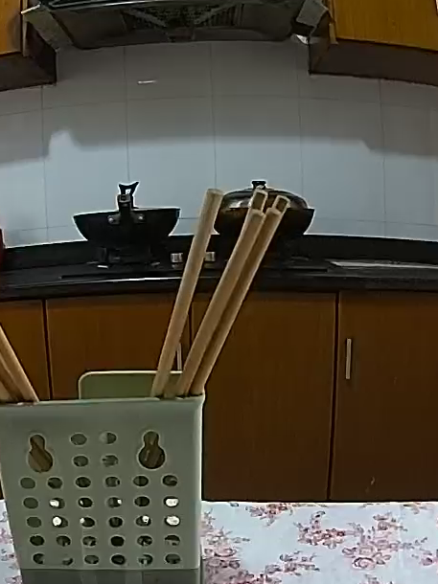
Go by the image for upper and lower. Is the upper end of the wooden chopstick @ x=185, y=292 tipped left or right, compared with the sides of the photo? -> right
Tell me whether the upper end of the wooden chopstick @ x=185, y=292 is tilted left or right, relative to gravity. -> right
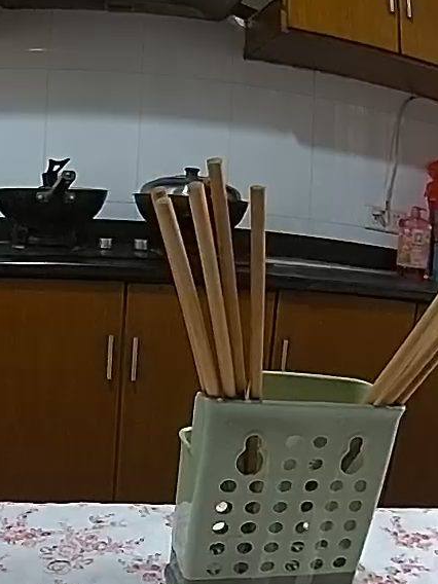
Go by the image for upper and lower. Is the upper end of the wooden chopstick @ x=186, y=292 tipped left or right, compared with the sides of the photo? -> left
